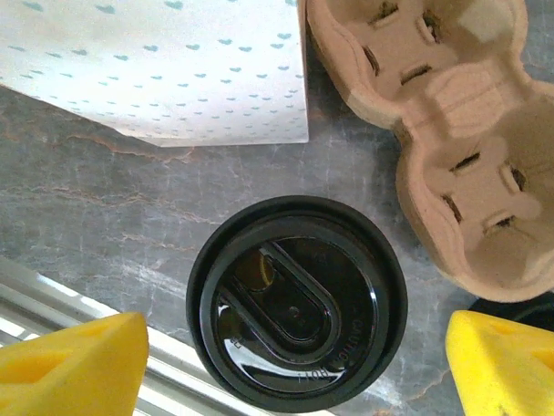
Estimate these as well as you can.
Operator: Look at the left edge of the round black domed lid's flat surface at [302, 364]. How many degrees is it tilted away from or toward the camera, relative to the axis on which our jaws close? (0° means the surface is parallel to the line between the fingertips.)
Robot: Away by 5°
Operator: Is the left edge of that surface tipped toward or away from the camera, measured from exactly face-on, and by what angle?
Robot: Away by 4°
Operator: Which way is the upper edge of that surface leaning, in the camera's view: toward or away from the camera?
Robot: Toward
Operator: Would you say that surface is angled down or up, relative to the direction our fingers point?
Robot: Up
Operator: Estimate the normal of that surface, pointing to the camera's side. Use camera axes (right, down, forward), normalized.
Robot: (-0.13, 0.11, -0.99)
